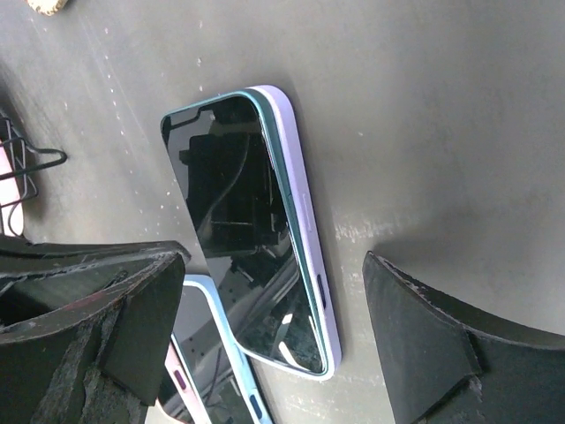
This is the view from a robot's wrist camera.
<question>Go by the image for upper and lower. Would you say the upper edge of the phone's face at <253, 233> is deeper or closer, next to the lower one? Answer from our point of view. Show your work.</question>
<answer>Normal (right, down, forward): [-0.59, 0.39, -0.71]
Result: closer</answer>
